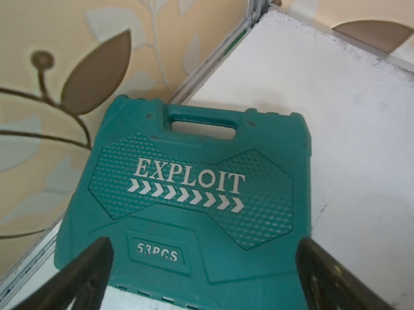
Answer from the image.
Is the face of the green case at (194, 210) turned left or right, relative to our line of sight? left
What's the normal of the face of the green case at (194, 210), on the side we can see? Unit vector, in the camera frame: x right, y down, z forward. x=-0.09, y=-0.30, z=-0.95
